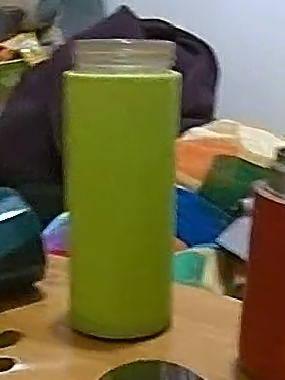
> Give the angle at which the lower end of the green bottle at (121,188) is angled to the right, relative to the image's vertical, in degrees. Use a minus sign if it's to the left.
-1
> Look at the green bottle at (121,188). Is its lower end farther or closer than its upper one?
Farther
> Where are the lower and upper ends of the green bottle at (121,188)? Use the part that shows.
(118,339) and (126,40)
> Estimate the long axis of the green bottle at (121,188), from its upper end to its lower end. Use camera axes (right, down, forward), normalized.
[-0.04, 0.97, 0.26]
